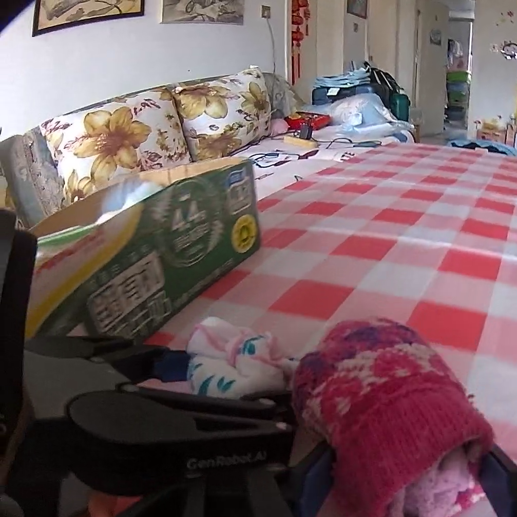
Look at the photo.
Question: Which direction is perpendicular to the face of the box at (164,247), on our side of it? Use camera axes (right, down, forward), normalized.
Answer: (0.80, 0.14, -0.59)

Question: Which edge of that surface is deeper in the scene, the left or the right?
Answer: the right edge

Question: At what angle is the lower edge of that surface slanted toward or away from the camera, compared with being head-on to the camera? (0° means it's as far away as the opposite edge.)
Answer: away from the camera by 7°

